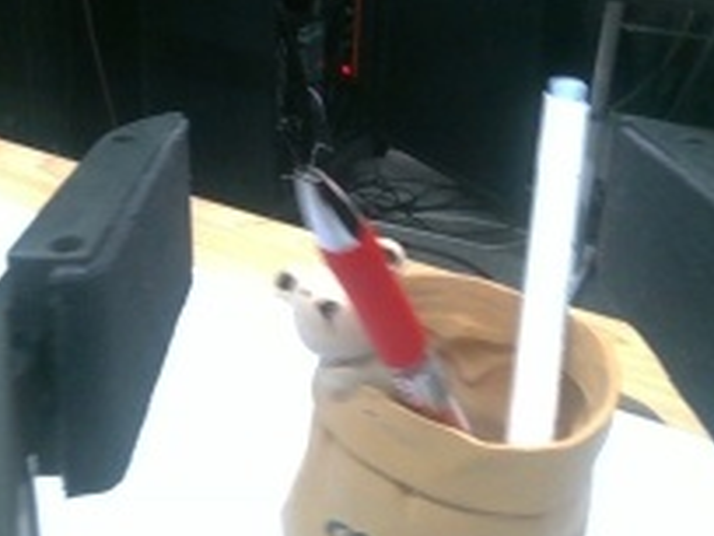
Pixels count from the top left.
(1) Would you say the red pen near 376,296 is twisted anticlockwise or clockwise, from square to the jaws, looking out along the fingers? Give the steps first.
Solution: Ends: lower 450,438; upper 307,165
Axis, upper to lower (right, down, forward): (0.34, 0.64, 0.68)
Fingers: (-0.05, -0.48, 0.88)
Result: anticlockwise
